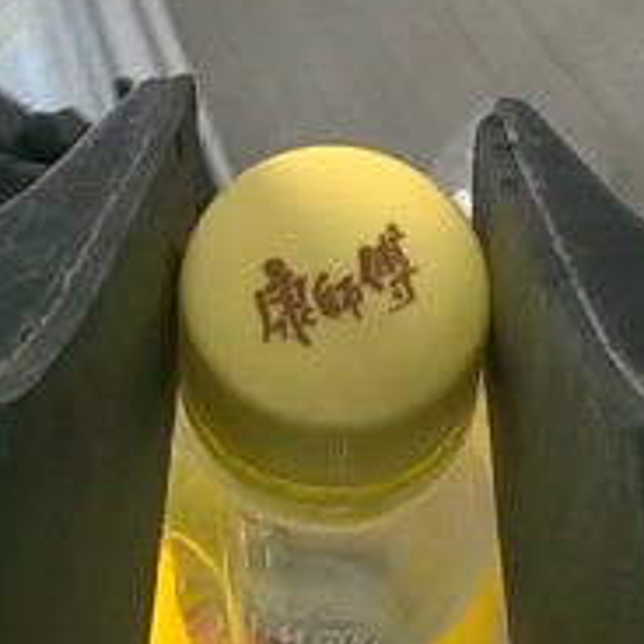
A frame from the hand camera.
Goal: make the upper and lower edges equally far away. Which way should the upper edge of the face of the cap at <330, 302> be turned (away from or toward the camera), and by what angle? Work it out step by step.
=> Normal (right, down, forward): (0.09, -0.40, -0.91)
Result: turn it toward the camera by 24 deg
